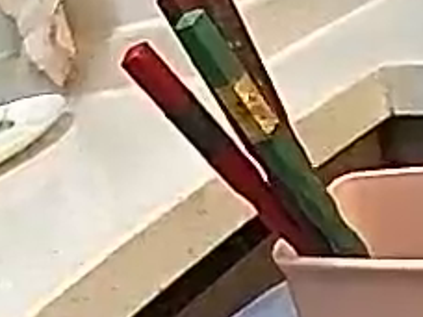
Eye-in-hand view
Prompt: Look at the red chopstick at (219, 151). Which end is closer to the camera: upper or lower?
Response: upper

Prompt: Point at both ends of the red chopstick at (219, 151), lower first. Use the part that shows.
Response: (312, 255) and (130, 47)

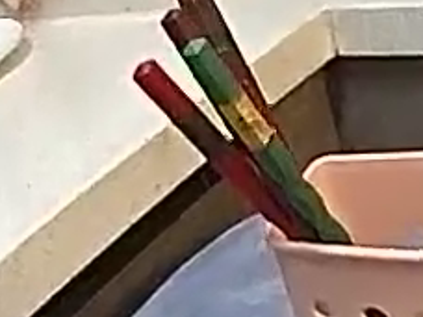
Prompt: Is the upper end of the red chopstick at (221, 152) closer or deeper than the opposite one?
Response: closer

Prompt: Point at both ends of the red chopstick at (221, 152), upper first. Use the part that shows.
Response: (140, 63) and (304, 240)

